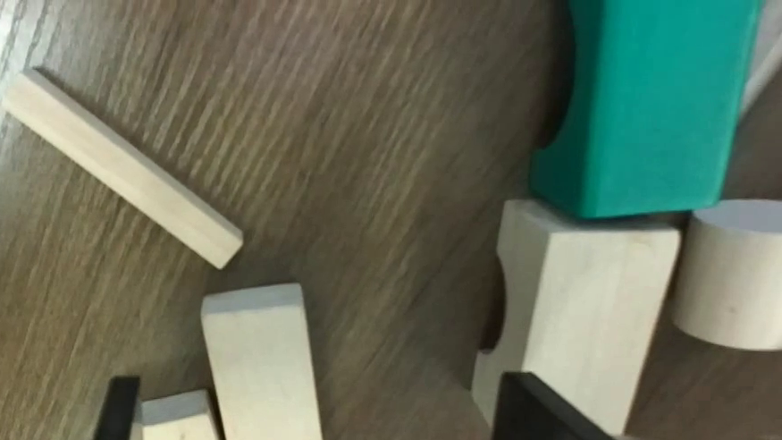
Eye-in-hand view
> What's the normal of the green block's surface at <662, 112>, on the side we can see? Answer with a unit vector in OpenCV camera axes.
x=0.18, y=0.24, z=-0.95
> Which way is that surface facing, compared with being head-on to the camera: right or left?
Right.
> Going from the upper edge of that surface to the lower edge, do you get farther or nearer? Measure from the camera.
Farther.
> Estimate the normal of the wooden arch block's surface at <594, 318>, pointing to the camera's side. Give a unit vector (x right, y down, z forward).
x=0.17, y=0.28, z=-0.94
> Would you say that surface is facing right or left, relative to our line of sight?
Right.
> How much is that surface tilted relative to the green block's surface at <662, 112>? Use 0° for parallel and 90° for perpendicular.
3°.
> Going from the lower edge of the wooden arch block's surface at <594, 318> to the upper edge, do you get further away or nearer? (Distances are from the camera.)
Nearer.
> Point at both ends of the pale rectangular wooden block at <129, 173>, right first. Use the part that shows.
<236, 253> and <11, 84>
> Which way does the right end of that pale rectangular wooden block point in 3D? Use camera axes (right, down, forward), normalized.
x=0.72, y=0.61, z=0.33
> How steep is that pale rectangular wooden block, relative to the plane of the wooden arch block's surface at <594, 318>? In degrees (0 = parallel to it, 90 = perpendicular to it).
1°.
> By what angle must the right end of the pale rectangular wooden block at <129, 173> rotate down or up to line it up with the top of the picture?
Turn it up by 37°.
